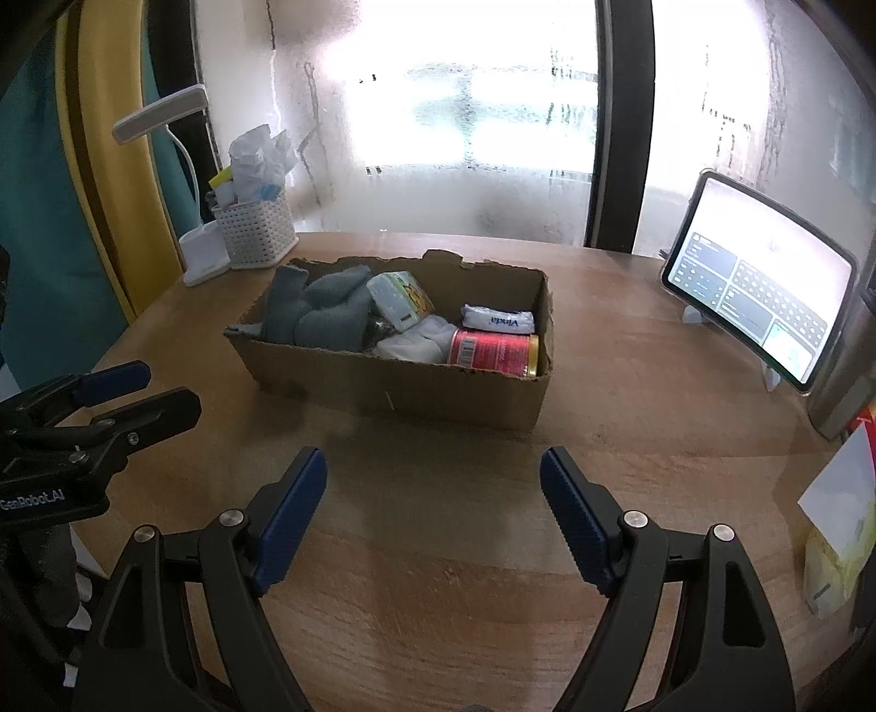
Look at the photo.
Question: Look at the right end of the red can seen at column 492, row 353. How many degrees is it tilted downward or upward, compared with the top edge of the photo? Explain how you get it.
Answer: Ends: right column 538, row 359; left column 447, row 347
Result: Down by 8 degrees.

